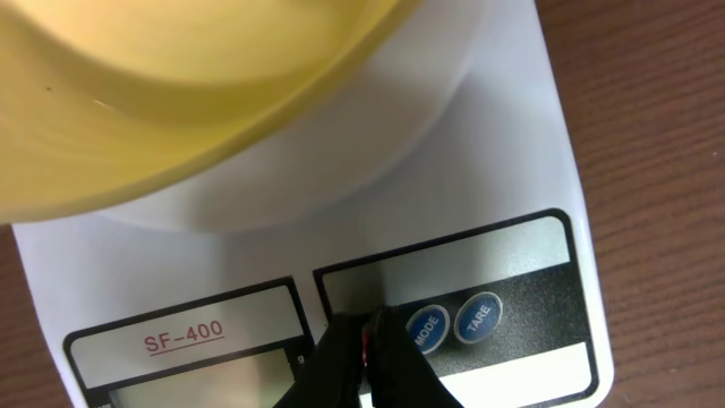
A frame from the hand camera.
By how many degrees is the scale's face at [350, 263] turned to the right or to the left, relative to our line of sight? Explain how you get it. Normal (right, down, forward): (-0.02, 0.11, -0.99)
Result: to the left by 3°
